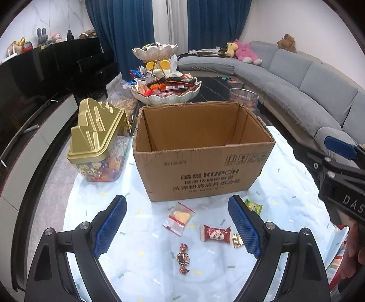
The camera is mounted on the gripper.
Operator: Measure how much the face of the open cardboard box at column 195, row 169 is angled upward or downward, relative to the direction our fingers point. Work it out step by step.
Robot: Normal (right, down, forward): (0.11, 0.69, -0.71)
Fingers: (-0.05, -0.22, 0.97)
Result: down by 31 deg
